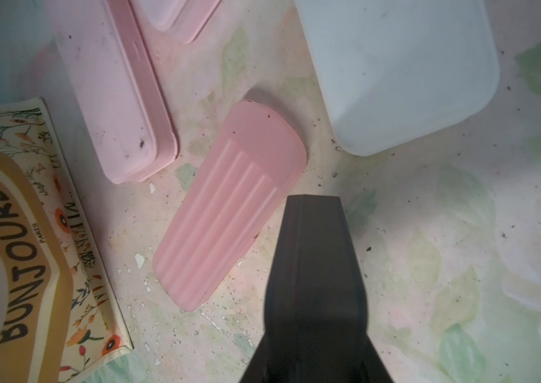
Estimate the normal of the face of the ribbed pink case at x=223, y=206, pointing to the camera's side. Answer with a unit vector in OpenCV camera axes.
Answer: [-0.49, 0.16, -0.86]
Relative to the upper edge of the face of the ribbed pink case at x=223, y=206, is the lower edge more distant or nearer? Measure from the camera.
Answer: More distant
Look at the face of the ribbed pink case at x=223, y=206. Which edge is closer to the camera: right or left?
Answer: The right edge
